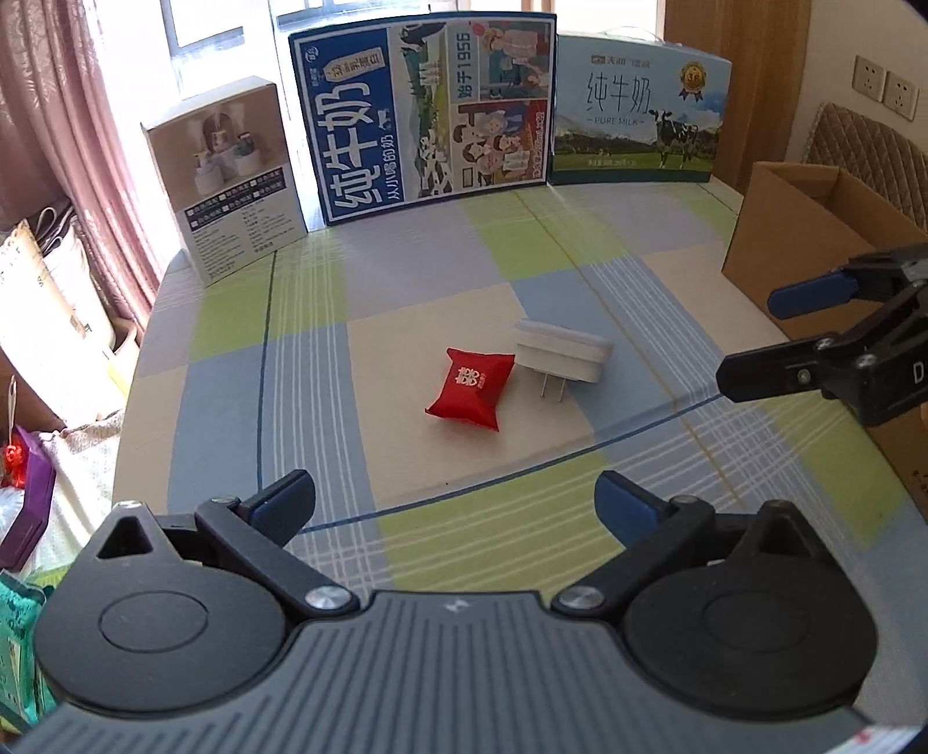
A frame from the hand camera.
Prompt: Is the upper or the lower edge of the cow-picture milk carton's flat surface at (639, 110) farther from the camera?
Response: lower

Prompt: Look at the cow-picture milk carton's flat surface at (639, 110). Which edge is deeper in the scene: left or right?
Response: right

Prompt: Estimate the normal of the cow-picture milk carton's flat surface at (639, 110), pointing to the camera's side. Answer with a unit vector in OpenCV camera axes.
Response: (0.21, 0.73, -0.65)

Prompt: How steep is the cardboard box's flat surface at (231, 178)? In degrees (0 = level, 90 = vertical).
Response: 90 degrees

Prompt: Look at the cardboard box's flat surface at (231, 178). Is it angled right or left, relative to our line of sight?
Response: right

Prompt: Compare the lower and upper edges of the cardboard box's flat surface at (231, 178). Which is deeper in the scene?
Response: lower

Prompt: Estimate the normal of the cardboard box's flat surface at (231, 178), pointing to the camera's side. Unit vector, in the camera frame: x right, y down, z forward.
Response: (0.66, 0.56, -0.49)

